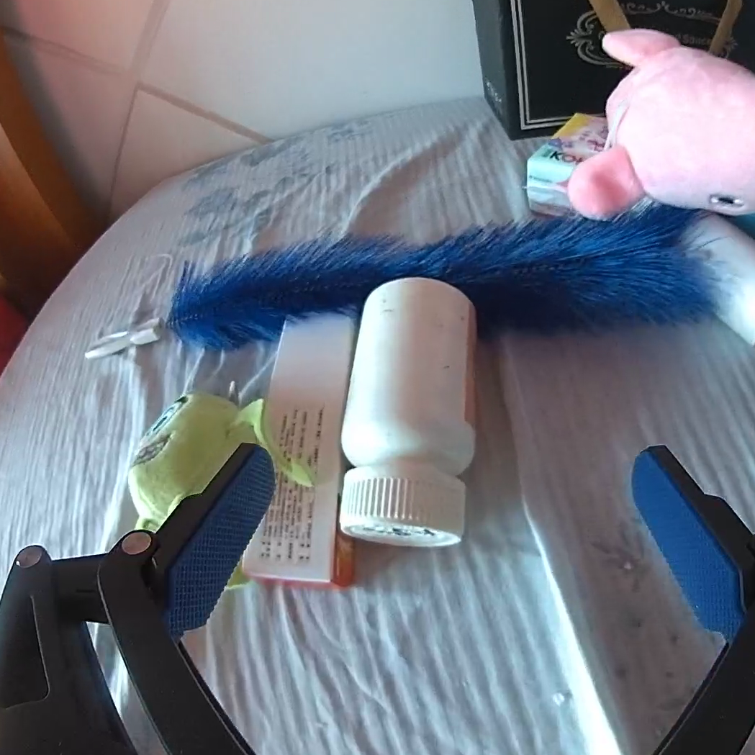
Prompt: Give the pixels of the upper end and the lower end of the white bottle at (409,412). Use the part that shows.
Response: (423,278) and (398,544)

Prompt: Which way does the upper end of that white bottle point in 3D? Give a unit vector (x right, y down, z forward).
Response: (0.13, -0.90, 0.42)

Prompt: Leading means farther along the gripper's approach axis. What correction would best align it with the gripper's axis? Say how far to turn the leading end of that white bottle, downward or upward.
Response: Turn it down by 41°.

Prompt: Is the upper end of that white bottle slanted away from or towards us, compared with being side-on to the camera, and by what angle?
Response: Away by 23°.

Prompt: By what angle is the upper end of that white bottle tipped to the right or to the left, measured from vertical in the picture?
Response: Right by 5°.

